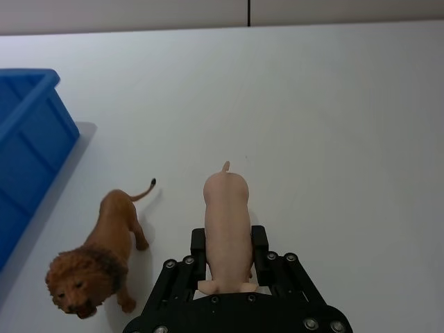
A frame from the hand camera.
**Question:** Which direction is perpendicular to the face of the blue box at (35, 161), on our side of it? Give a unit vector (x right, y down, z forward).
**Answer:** (1.00, 0.04, -0.02)

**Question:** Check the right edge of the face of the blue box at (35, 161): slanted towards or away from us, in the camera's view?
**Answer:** Away from us

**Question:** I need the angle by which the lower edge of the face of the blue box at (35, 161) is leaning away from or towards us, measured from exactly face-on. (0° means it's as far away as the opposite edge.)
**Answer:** 3 deg away from us

